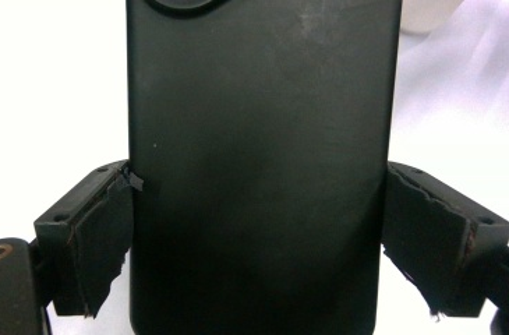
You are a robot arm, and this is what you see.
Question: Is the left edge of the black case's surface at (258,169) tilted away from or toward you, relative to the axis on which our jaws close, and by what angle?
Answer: Away from me by 3°

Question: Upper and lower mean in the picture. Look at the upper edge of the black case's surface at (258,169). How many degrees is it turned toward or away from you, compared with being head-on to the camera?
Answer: Toward me by 6°

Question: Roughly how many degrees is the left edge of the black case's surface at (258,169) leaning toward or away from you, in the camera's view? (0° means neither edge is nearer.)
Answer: Toward me by 3°

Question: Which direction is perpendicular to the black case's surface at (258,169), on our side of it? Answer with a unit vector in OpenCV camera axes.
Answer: (0.05, 0.09, -0.99)

